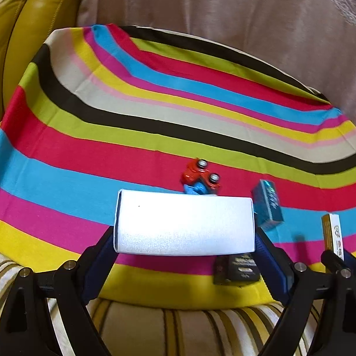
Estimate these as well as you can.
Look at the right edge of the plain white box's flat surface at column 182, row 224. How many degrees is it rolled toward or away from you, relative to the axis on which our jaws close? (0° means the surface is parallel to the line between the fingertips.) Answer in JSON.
{"direction": "away", "degrees": 8}
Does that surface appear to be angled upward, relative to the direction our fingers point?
Yes
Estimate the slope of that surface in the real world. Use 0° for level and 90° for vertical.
18°
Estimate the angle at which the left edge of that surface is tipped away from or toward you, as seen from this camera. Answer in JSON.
{"direction": "toward", "degrees": 8}
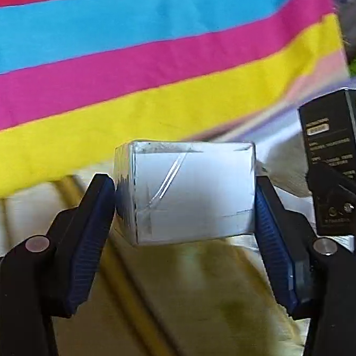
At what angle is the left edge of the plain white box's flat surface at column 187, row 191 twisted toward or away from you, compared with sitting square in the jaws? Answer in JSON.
{"direction": "toward", "degrees": 16}
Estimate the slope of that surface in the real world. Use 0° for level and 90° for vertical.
20°
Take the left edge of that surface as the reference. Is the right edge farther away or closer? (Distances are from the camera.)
Farther away
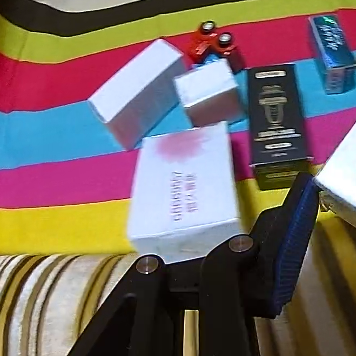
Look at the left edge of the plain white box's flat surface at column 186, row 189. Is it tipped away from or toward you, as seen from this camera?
Away
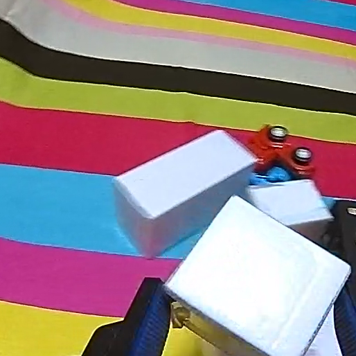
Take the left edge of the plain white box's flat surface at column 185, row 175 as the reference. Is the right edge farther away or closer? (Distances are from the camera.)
Farther away
